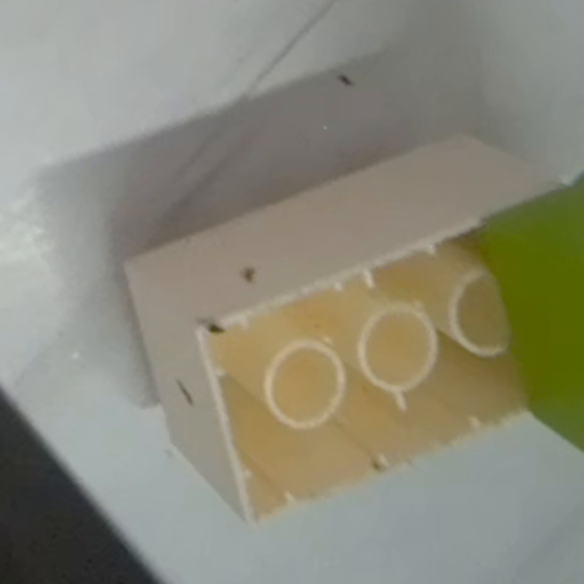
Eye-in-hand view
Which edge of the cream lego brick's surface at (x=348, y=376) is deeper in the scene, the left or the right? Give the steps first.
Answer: Normal (right, down, forward): (0.56, 0.40, -0.73)
Result: right
